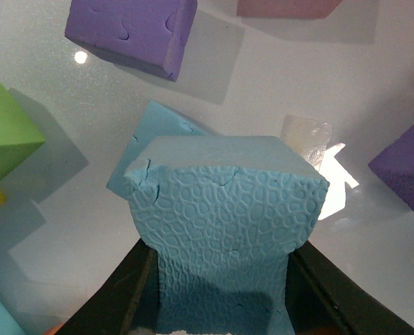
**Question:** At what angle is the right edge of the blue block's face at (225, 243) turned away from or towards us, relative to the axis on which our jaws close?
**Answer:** 3 degrees towards us.

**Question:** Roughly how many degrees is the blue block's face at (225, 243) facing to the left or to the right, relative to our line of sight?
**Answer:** 4 degrees to the right.

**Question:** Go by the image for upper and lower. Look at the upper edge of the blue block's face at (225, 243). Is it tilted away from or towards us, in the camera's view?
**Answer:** Towards us.

